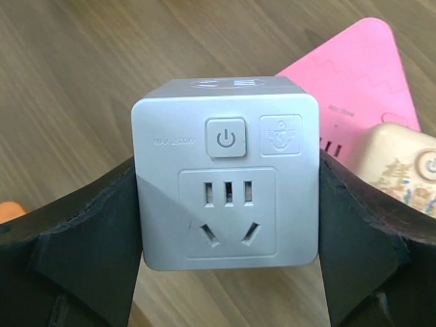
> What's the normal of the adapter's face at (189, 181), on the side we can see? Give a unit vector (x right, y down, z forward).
[-0.04, 0.27, -0.96]
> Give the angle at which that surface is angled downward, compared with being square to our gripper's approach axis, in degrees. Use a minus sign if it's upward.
-42
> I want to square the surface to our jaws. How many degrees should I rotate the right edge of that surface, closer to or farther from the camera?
turn it closer to the camera by 2°
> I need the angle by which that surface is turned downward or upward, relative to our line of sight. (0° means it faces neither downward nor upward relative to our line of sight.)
downward by 18°
